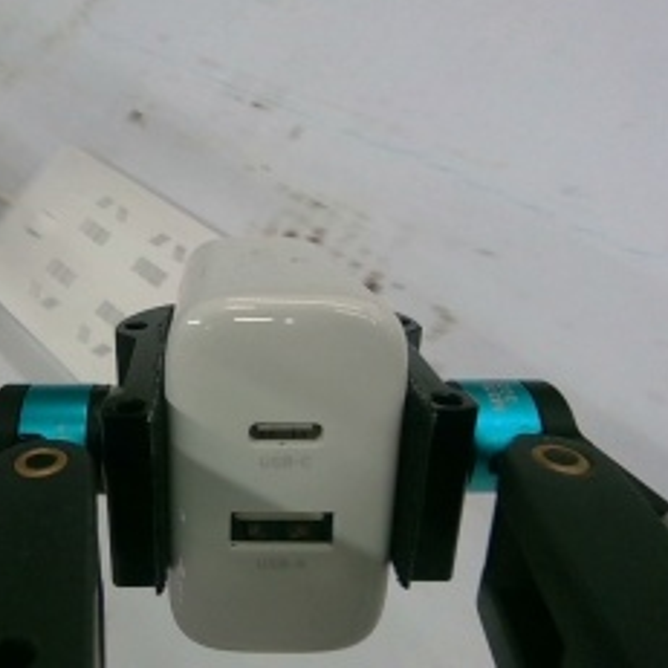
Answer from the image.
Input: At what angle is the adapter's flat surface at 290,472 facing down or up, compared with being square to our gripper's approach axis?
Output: Up by 5 degrees.
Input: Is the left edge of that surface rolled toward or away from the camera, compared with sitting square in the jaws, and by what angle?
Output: Away by 1 degree.
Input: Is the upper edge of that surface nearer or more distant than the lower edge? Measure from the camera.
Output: Nearer.
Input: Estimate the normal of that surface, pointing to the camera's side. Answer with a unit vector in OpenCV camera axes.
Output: [0.19, 0.25, -0.95]
